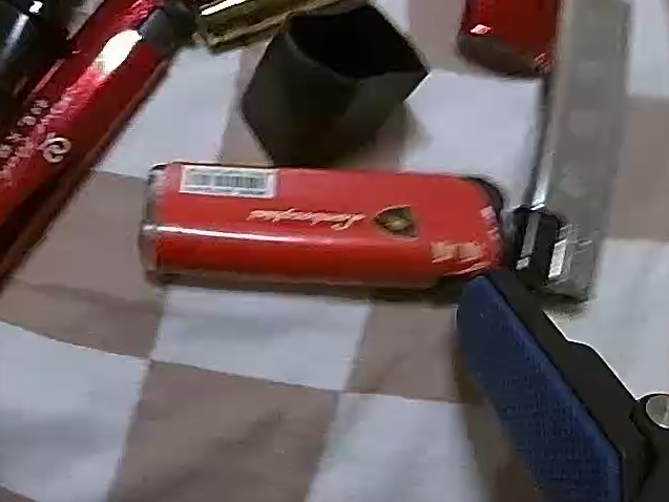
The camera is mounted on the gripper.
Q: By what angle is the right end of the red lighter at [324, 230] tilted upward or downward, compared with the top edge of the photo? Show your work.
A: Ends: right [506, 236]; left [142, 216]
Result: Down by 3 degrees
